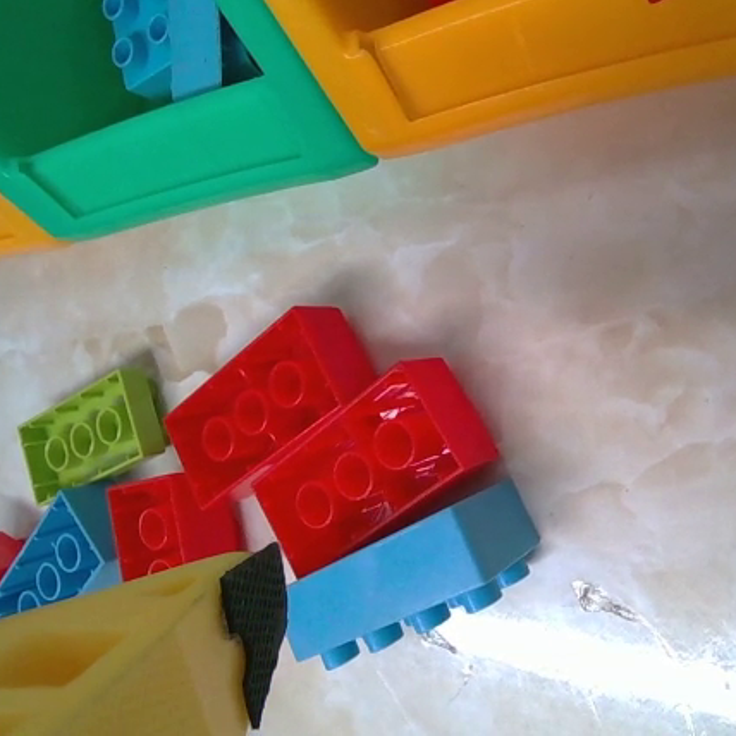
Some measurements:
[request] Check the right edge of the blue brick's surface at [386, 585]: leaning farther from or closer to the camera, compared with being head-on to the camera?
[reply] Closer to the camera
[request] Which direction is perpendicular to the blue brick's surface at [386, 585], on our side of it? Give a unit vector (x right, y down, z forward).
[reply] x=-0.61, y=0.04, z=-0.79
